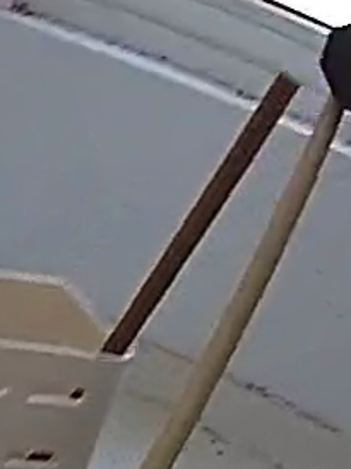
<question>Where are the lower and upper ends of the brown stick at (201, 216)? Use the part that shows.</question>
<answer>(107, 355) and (290, 75)</answer>
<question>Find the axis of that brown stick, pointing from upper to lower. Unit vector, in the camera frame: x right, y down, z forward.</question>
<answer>x=-0.56, y=0.82, z=0.13</answer>
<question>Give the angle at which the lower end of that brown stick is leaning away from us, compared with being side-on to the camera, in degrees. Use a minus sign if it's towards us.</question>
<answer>6</answer>
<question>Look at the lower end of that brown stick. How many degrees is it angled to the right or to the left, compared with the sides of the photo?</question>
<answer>33° to the left</answer>
